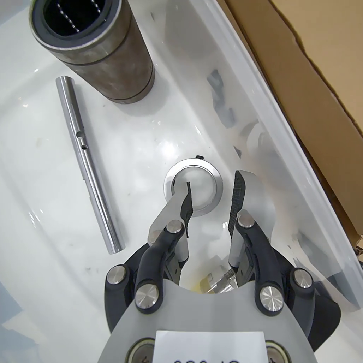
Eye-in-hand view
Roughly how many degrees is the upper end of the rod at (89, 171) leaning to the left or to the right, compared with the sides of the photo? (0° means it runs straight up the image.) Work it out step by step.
Ends: upper (62, 76); lower (115, 253)
Result: Left by 17°.
